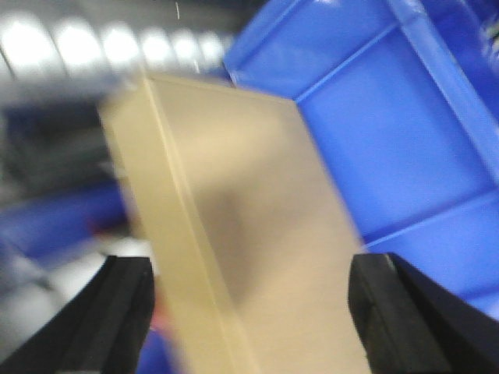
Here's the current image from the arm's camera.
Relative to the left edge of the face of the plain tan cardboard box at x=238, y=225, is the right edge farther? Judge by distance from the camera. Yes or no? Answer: Yes
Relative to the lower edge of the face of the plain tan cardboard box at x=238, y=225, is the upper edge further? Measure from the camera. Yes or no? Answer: Yes
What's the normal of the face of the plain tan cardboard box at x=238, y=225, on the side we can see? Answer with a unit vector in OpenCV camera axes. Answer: (0.70, -0.34, -0.63)
